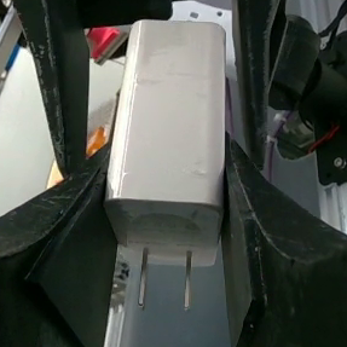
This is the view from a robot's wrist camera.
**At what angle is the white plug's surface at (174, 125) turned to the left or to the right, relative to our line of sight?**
Left by 3 degrees.

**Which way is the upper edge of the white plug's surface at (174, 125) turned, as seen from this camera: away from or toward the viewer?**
Away.

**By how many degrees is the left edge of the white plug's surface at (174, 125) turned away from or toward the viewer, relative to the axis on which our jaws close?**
Away by 1 degree.

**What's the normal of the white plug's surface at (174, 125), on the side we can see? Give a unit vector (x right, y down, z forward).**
(-0.05, -0.42, -0.91)

